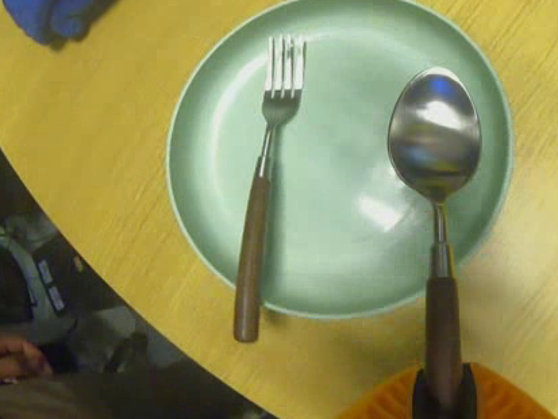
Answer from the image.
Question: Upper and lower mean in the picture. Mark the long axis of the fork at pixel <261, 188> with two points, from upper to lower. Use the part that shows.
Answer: <297, 37> and <244, 341>

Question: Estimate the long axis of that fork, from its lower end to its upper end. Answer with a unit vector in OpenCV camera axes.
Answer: (0.12, -0.94, 0.32)

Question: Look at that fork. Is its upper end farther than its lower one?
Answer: yes

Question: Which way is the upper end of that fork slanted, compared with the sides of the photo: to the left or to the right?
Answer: right

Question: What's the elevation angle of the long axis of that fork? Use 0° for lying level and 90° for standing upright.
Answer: 18°

